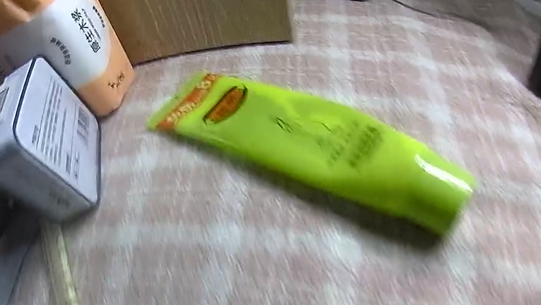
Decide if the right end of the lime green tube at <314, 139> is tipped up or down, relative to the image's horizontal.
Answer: down
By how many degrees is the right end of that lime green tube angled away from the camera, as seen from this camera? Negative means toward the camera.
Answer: -30
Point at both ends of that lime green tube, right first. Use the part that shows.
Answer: <463, 210> and <155, 95>
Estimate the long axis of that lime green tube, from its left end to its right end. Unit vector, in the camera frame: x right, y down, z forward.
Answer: [0.81, 0.31, -0.50]
